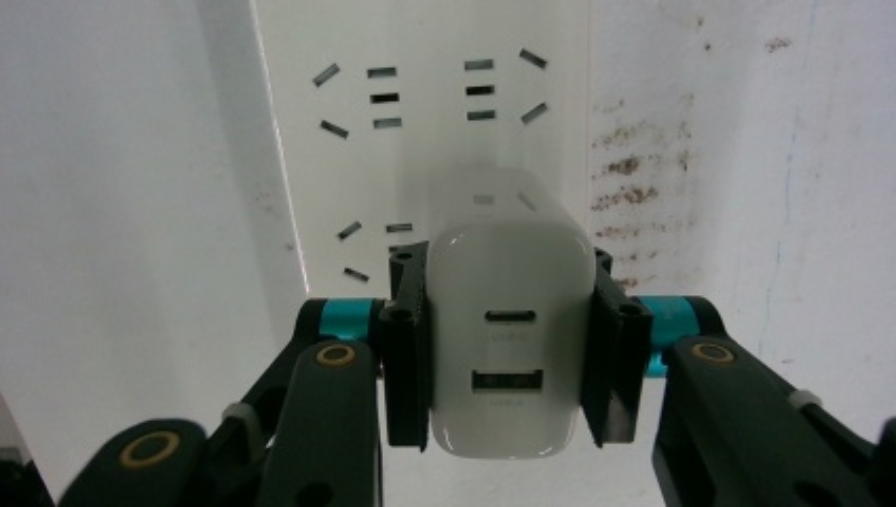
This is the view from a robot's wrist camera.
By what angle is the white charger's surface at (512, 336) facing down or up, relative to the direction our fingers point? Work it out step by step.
Normal (right, down, forward): x=0.03, y=0.29, z=-0.96
Fingers: x=-0.01, y=-0.31, z=0.95
Result: up by 1 degree
